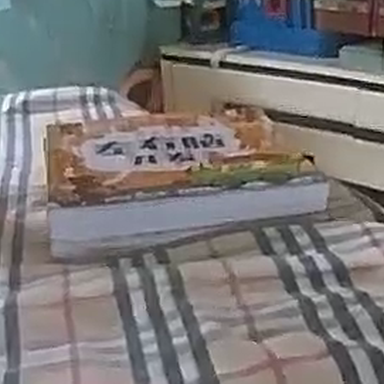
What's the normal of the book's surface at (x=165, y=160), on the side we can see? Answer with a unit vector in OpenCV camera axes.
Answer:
x=-0.03, y=-0.93, z=-0.36
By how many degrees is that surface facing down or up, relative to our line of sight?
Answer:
71° up
